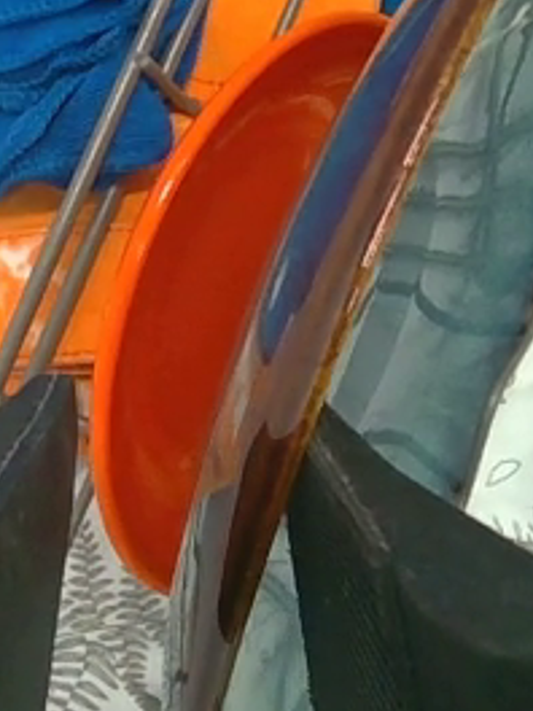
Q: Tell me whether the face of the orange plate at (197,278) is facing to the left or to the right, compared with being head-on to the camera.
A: Right
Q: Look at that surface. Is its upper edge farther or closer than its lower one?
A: Closer
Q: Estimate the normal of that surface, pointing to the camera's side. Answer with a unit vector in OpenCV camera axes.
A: (0.77, 0.33, -0.55)
